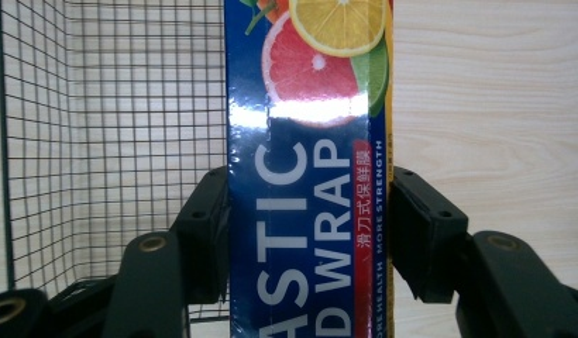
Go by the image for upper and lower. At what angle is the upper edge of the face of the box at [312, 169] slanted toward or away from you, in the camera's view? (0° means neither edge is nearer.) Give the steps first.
Normal (right, down, forward): (0.04, -0.03, -1.00)
Result: Away by 1°

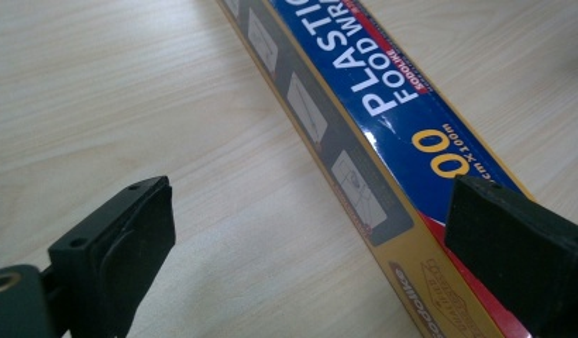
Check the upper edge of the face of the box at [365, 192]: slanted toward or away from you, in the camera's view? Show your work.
Normal (right, down, forward): (-0.87, 0.37, -0.33)
Result: Toward

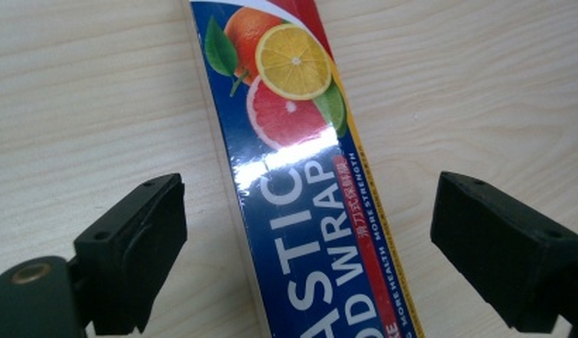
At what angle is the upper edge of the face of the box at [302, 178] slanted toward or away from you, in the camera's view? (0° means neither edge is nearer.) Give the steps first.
Normal (right, down, forward): (0.16, -0.23, -0.96)
Result: Away by 12°

